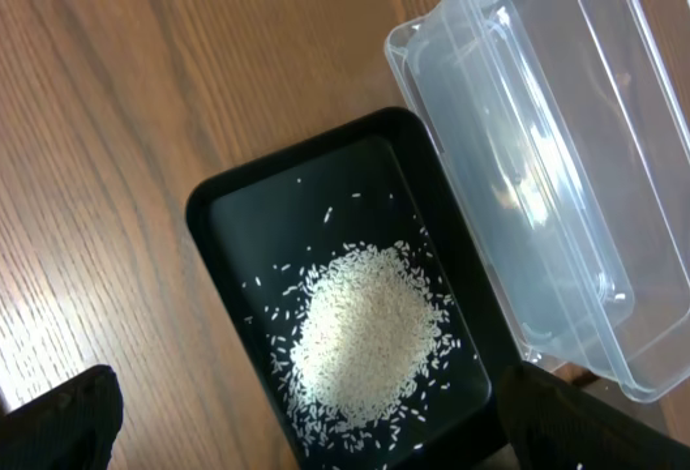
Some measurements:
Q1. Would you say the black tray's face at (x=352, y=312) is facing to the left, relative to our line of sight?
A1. No.

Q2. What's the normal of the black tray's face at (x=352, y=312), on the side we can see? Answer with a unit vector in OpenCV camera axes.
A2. x=0.34, y=-0.04, z=-0.94

